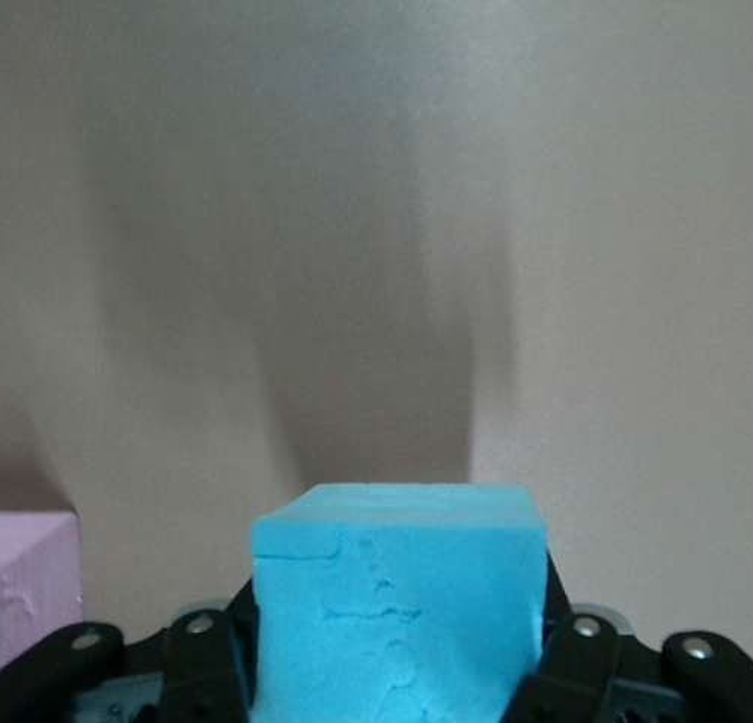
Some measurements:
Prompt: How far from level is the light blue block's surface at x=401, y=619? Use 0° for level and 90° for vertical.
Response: 11 degrees.

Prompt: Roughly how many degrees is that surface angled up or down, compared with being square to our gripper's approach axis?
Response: 6 degrees up.

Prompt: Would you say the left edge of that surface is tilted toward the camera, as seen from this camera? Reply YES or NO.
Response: NO

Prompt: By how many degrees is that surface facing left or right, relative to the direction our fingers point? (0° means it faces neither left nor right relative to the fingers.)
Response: 3 degrees left.

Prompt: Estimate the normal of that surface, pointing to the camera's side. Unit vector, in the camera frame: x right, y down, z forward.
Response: x=-0.18, y=-0.02, z=-0.98

